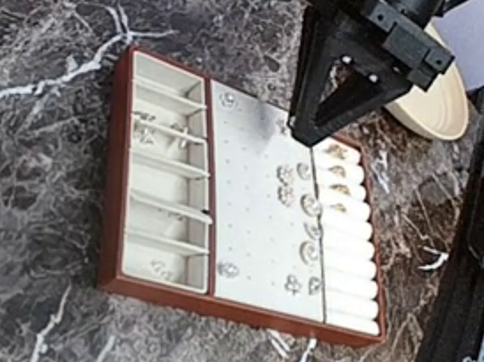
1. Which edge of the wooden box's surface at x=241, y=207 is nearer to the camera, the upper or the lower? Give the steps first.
Normal (right, down, forward): x=0.61, y=-0.42, z=-0.68
Result: Lower
